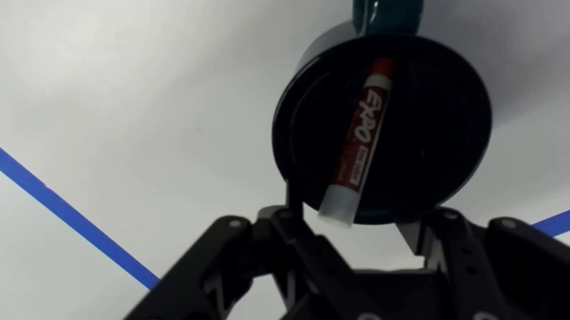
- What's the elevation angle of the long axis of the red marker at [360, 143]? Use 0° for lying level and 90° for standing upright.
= 47 degrees.
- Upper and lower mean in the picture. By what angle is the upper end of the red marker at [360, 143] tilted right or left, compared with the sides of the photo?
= Right by 18 degrees.
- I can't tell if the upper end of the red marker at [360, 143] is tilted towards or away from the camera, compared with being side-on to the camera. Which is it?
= Away from the camera.
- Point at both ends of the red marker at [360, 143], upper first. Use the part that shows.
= [388, 58] and [334, 222]
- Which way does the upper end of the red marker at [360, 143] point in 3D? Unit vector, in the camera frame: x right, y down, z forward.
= (0.35, -0.89, 0.30)
